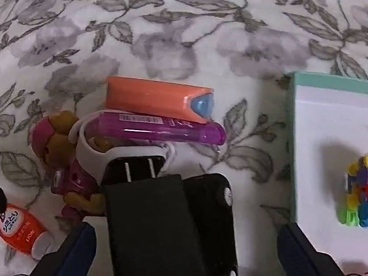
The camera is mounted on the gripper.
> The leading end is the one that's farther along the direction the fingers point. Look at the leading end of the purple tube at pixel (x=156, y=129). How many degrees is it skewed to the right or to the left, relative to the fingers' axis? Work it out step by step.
Ends: right (x=226, y=137); left (x=86, y=122)
Axis, left to right (right, down, forward): (0.95, 0.10, 0.29)
Fingers: (0.00, -0.20, 0.98)
Result: 75 degrees to the right
